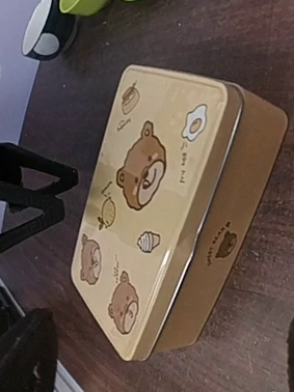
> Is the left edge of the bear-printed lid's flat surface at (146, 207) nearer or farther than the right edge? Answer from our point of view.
Farther.
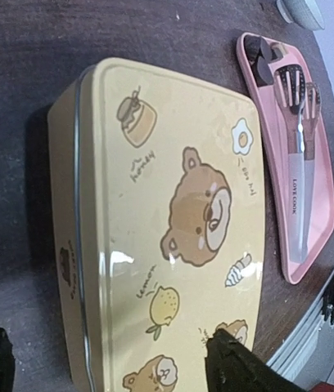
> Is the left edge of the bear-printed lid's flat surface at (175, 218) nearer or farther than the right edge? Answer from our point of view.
Nearer.
